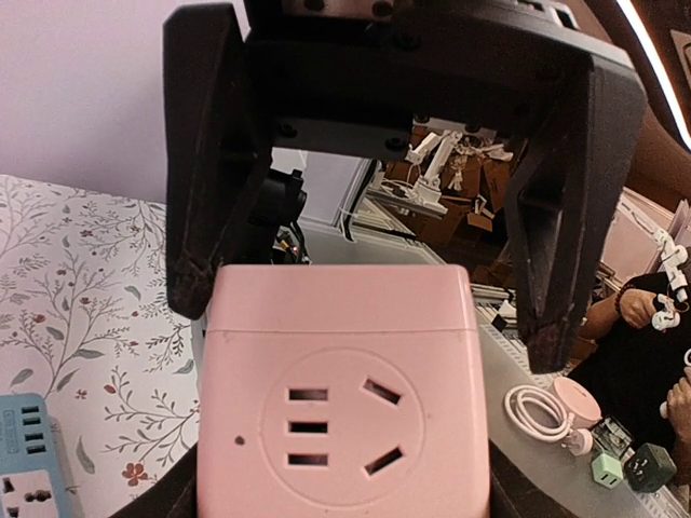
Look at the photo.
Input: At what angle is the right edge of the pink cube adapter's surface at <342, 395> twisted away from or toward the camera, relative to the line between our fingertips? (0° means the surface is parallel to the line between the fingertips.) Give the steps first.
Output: Normal (right, down, forward): x=0.01, y=-0.45, z=-0.89
Line between the fingertips: x=1.00, y=0.00, z=0.00
Result: 0 degrees
